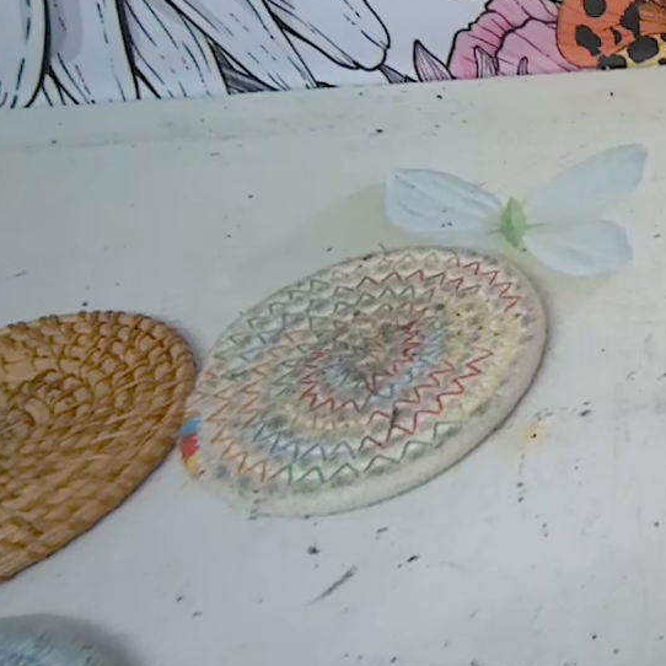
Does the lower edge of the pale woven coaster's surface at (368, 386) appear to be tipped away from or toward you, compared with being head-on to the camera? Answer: Toward me.
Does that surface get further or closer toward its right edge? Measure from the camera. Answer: Closer.
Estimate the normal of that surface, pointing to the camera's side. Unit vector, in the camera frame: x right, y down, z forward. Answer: [-0.39, -0.71, -0.59]
